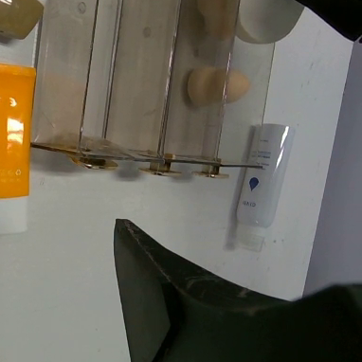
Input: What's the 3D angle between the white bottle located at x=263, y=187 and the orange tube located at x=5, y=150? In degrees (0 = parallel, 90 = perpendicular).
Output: 12°
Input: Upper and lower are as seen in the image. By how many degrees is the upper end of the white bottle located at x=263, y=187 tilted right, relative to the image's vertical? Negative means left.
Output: 15
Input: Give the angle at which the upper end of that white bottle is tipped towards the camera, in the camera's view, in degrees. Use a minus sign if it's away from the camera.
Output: -3
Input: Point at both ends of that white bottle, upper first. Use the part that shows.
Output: x=279, y=124 and x=246, y=248
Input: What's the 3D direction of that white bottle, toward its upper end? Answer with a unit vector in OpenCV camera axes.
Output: [0.23, -0.97, 0.03]
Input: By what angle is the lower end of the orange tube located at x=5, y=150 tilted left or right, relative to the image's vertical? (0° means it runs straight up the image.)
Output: Left by 1°
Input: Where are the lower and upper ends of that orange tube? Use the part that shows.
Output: x=3, y=234 and x=7, y=62
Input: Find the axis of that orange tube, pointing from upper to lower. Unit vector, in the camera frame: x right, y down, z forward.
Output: [-0.05, 1.00, 0.04]
